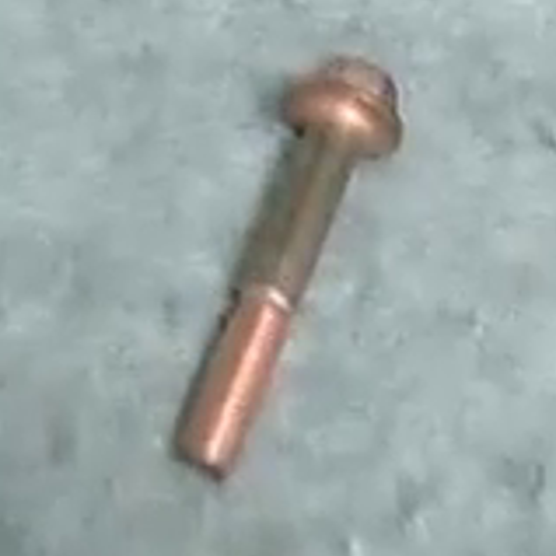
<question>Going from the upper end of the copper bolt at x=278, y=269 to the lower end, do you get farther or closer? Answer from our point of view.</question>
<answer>Closer</answer>
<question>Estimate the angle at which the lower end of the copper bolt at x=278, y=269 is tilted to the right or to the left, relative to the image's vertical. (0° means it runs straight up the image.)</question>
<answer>Left by 22 degrees</answer>
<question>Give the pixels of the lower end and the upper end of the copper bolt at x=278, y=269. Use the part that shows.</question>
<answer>x=198, y=470 and x=362, y=60</answer>
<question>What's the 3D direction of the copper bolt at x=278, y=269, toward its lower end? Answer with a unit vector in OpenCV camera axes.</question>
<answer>[-0.30, 0.77, -0.56]</answer>
